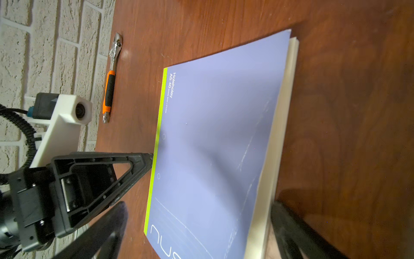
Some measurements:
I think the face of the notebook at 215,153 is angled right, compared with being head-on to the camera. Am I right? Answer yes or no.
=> No
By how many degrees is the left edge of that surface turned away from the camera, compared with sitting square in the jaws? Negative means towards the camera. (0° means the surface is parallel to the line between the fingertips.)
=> 42
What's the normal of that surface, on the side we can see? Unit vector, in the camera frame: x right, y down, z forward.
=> x=-0.63, y=-0.07, z=-0.77
